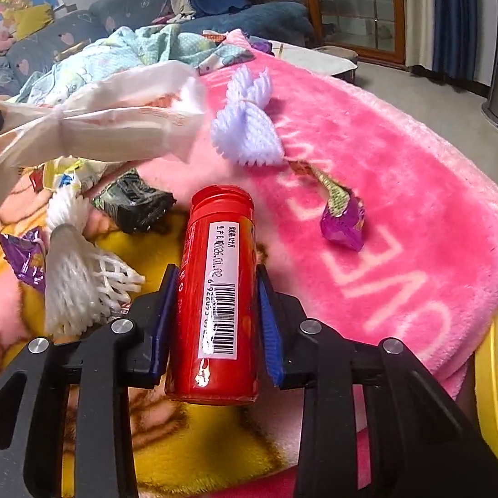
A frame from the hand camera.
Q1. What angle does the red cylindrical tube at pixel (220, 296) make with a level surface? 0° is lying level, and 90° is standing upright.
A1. 1 deg.

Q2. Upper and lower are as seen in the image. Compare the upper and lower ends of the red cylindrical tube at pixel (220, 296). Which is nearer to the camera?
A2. The lower end.

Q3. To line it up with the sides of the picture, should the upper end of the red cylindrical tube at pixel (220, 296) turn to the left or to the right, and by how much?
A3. Turn it 3 deg to the left.

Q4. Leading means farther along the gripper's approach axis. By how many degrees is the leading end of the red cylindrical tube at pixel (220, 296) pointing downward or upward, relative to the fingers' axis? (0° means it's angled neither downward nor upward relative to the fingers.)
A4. 32 deg upward.

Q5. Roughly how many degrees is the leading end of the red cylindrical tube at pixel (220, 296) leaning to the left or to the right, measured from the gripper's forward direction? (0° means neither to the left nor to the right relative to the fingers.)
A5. 4 deg to the right.

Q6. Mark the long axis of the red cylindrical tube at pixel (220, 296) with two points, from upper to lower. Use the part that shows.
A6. (226, 185) and (212, 405)

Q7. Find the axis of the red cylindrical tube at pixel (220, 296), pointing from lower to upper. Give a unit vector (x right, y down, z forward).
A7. [-0.01, -0.82, 0.57]

